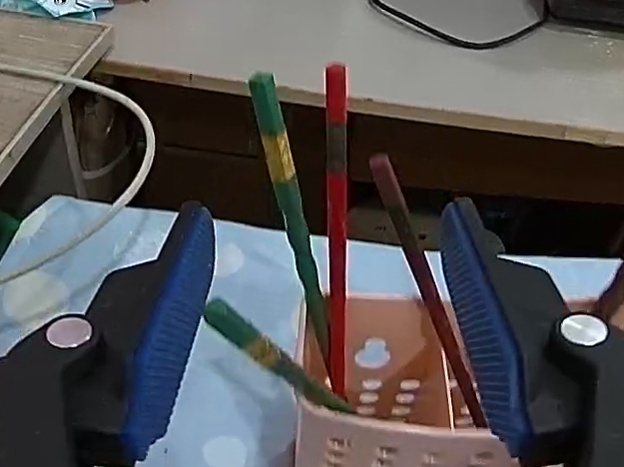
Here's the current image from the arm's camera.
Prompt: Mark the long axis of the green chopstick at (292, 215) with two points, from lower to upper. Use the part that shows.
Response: (328, 356) and (259, 72)

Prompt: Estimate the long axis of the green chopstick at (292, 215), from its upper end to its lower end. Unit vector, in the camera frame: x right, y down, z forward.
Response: x=0.18, y=0.78, z=0.60

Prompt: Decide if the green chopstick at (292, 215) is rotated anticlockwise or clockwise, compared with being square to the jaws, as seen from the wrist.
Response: anticlockwise

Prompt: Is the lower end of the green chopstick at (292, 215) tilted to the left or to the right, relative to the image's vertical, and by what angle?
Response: to the right by 14°

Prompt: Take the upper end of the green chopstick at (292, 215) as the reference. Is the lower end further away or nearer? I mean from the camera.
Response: further away

